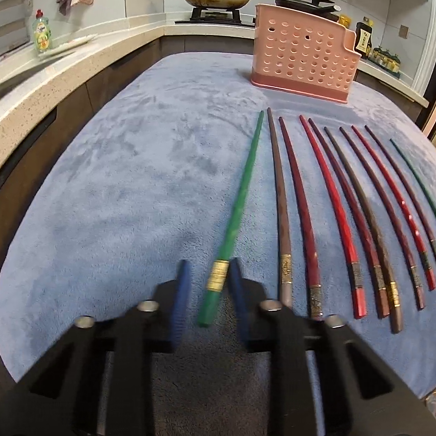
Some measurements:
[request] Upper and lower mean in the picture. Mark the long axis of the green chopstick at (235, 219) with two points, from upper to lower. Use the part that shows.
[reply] (262, 111) and (202, 326)
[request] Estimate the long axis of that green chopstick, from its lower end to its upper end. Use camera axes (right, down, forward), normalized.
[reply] (0.27, -0.78, 0.56)
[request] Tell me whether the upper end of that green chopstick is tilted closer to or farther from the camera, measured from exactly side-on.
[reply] farther from the camera
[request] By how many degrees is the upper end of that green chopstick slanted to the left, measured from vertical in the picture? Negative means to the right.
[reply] -16
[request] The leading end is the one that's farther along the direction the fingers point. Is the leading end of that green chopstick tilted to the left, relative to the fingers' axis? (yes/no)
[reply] no
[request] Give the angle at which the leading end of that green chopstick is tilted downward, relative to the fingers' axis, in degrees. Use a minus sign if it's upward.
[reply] -38
